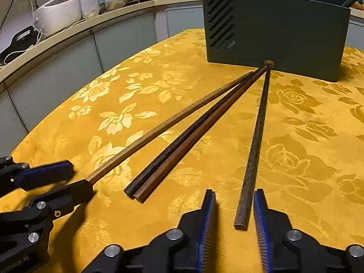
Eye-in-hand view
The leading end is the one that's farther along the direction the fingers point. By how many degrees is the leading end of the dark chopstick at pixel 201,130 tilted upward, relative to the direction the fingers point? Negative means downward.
29
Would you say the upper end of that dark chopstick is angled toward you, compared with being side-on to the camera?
nope
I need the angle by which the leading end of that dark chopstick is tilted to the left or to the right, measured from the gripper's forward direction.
right by 30°
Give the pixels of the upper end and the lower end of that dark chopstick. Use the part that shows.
269,65 and 137,200
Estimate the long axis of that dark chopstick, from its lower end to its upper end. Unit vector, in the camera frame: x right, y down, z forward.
x=0.60, y=-0.58, z=0.54
